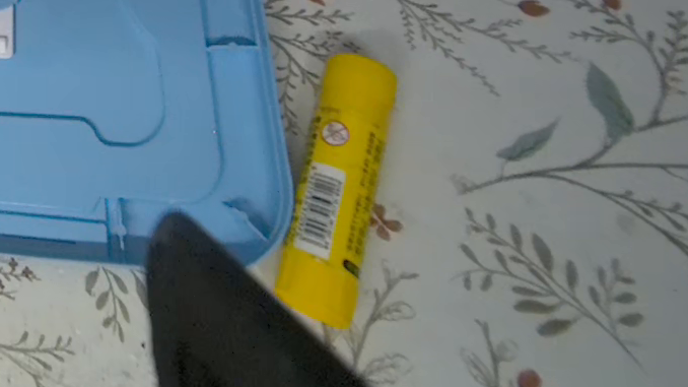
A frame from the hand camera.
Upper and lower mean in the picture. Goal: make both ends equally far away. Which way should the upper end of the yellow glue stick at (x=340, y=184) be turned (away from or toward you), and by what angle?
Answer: Turn it toward me by 17 degrees
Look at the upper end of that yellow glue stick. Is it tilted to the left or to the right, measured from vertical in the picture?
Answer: Right
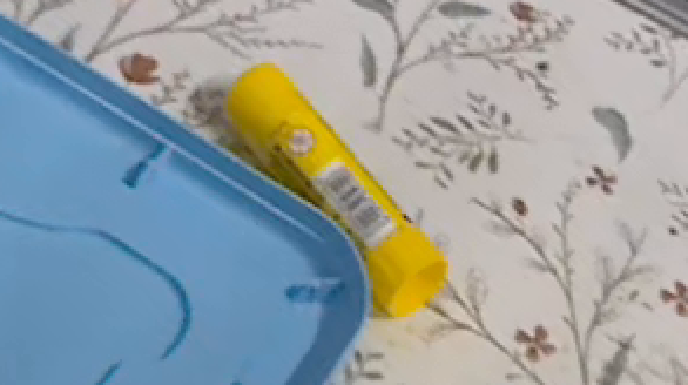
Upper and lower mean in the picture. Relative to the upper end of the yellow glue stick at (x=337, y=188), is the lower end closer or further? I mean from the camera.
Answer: Closer
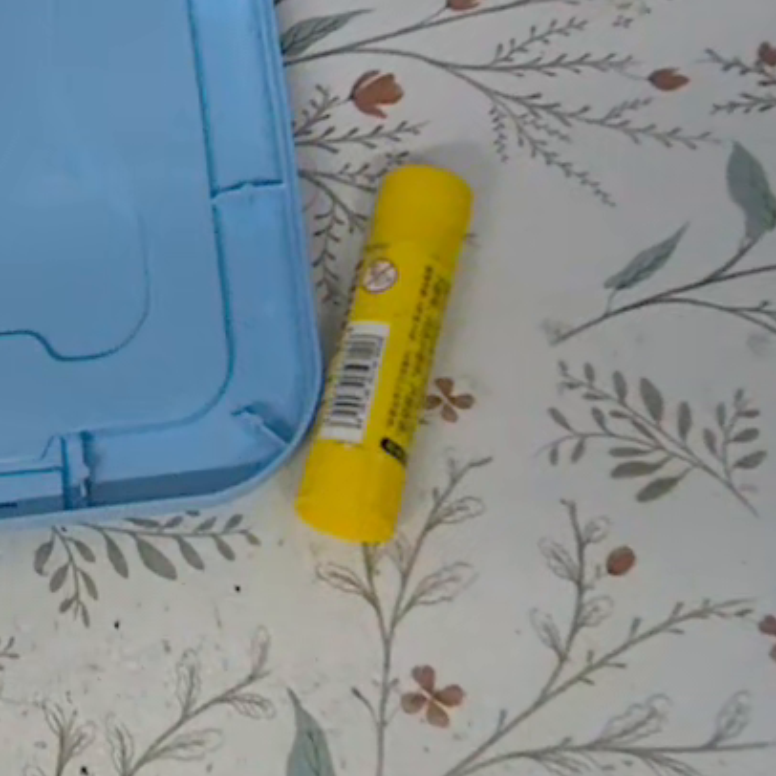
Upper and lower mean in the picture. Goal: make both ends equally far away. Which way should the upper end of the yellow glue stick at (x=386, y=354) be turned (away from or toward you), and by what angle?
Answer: Turn it toward me by 25 degrees
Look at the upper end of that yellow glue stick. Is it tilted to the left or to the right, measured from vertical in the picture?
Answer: Right
